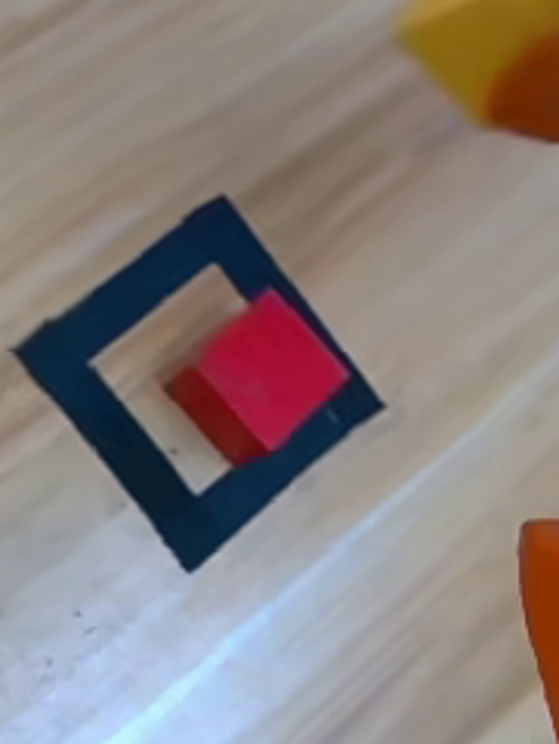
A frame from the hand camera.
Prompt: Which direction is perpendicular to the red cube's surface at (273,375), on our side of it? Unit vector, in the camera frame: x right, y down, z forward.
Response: [0.38, -0.22, -0.90]

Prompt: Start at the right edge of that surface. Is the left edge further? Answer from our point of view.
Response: nope

